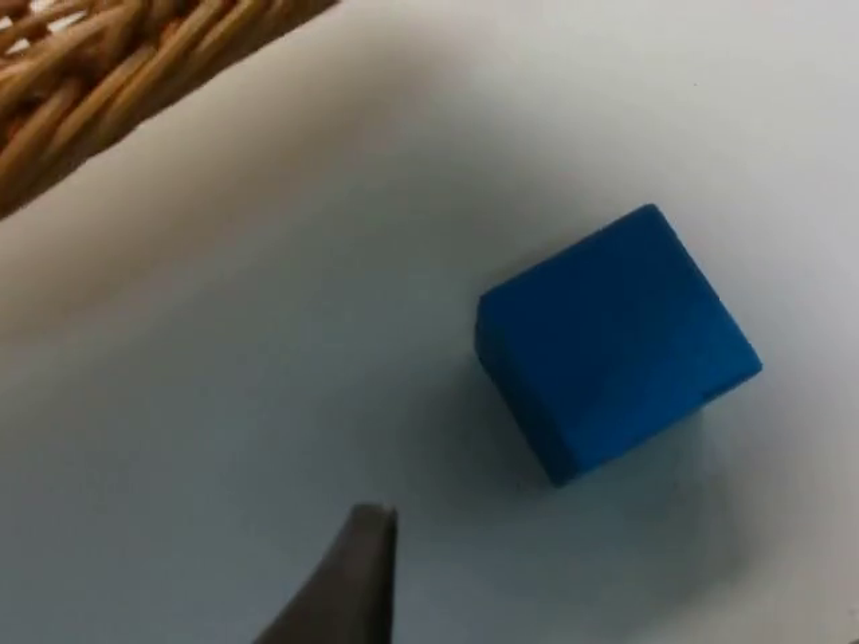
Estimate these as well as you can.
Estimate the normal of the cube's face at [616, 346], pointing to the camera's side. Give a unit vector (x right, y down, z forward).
[-0.05, -0.27, -0.96]
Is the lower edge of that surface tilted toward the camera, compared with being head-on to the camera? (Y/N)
Y
